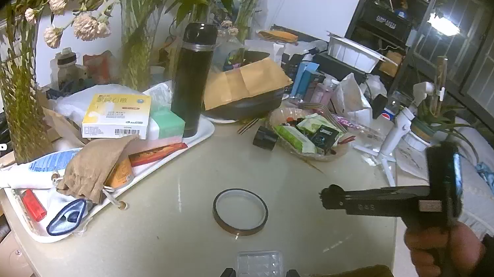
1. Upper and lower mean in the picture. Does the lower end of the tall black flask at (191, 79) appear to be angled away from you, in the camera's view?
Yes
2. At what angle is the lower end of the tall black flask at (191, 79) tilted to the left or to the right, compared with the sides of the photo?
Left by 9 degrees
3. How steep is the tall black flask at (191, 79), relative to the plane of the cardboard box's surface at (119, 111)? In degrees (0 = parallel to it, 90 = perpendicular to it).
79 degrees
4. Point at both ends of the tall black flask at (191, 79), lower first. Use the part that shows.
(184, 137) and (202, 22)
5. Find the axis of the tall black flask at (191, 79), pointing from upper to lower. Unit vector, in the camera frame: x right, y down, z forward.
[-0.22, 0.86, 0.47]
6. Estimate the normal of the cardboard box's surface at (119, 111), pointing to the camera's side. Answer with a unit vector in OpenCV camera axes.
[0.37, -0.76, -0.53]
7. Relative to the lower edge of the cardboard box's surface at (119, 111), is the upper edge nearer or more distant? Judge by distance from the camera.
More distant
